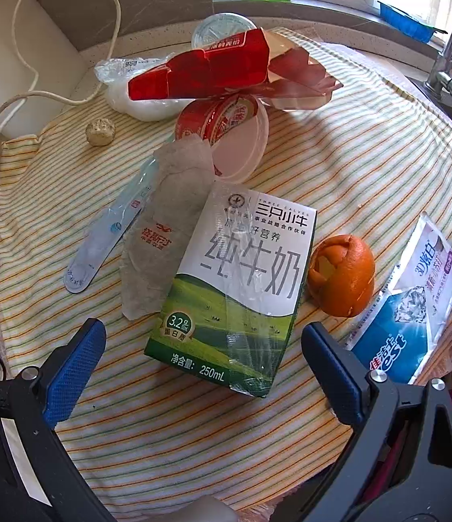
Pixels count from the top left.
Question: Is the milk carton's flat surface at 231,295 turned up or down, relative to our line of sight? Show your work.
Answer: Normal (right, down, forward): [0.04, -0.35, -0.94]
Result: Up

